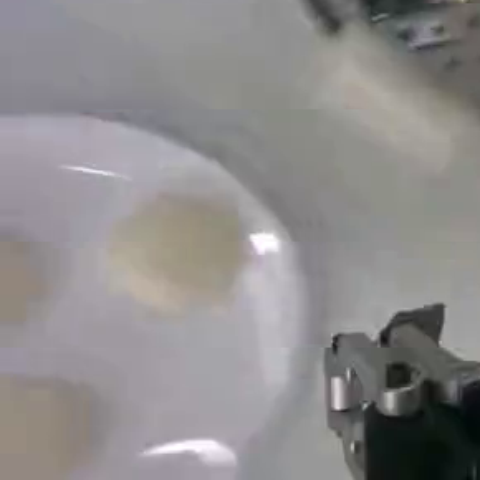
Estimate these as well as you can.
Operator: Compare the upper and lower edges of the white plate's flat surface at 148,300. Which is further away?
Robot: The lower edge.
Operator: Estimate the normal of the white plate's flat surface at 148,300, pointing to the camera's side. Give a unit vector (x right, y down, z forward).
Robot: (0.03, 0.31, -0.95)
